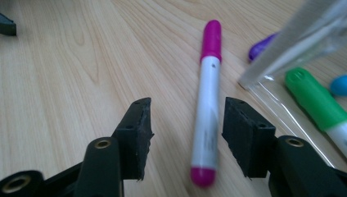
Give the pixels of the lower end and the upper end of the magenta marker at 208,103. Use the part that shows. 202,186 and 213,20
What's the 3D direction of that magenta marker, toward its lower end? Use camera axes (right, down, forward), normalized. x=-0.14, y=0.88, z=-0.46
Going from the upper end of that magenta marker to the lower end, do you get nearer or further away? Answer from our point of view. nearer
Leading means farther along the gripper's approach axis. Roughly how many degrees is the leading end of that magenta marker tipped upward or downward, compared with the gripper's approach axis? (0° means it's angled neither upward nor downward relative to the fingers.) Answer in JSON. {"direction": "up", "degrees": 45}
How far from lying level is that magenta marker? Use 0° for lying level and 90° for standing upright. 2 deg
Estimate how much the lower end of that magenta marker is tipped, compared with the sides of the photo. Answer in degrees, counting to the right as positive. -4
